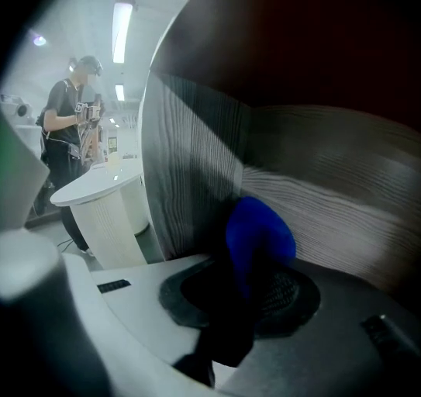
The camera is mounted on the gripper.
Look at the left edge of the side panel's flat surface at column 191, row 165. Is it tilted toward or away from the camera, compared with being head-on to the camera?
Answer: Toward the camera.
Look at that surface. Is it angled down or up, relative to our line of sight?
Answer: Down.
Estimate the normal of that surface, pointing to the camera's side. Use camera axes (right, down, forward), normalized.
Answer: [0.55, 0.38, -0.75]
